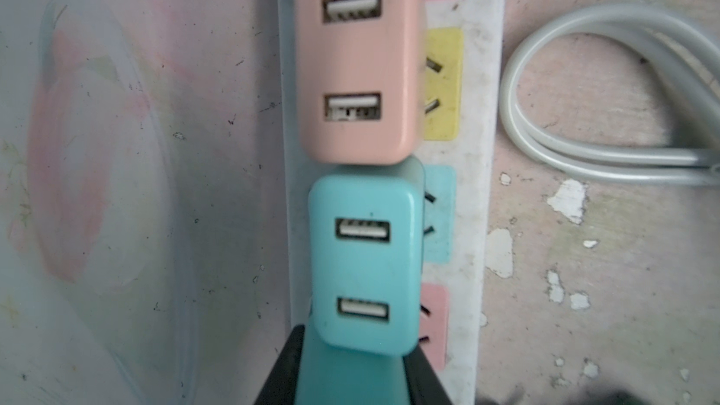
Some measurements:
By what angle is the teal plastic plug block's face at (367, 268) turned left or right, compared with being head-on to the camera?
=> Left by 9°
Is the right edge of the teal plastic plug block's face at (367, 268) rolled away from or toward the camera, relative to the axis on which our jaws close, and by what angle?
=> Toward by 12°
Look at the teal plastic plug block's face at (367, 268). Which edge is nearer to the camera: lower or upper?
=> Upper
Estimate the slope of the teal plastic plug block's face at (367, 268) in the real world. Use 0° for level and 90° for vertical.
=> 5°
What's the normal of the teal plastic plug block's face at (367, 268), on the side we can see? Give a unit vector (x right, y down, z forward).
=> [-0.16, 0.26, -0.95]
